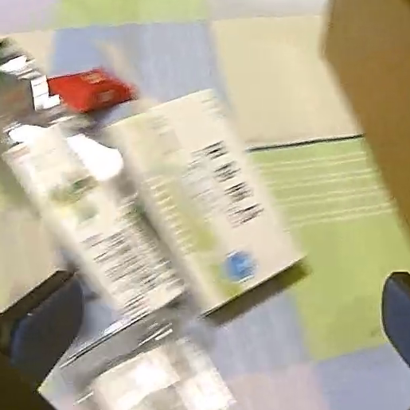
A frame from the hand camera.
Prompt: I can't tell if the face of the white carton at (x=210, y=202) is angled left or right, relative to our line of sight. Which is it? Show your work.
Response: Normal (right, down, forward): [0.30, -0.31, -0.90]
Result: Right.

